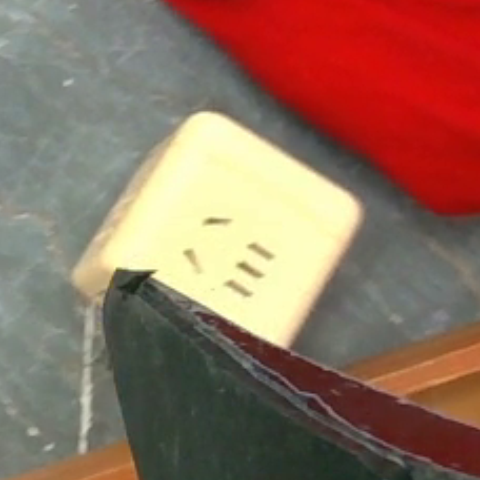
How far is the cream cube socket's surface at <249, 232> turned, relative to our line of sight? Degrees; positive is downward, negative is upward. -12
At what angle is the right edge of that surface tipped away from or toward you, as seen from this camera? 21 deg away
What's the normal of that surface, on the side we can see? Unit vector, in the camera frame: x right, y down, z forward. x=0.34, y=-0.18, z=-0.92
